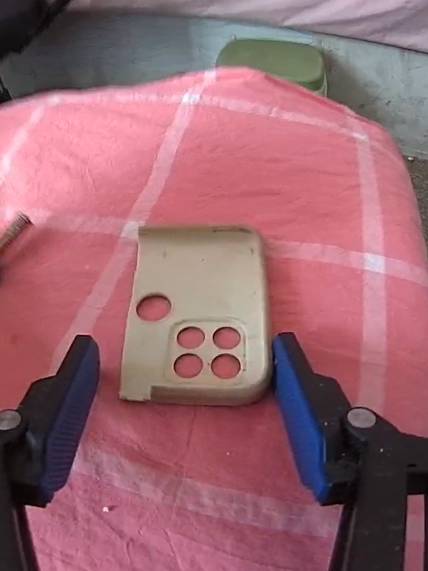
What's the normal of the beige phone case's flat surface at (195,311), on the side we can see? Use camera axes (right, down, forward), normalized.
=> [-0.06, -0.56, -0.83]
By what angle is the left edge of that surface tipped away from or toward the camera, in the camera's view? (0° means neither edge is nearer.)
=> away by 7 degrees
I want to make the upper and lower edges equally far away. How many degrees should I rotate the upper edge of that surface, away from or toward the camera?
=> turn it toward the camera by 31 degrees
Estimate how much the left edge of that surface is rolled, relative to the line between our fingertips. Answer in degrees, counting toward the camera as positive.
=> -8
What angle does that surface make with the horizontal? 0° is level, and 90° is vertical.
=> 4 degrees
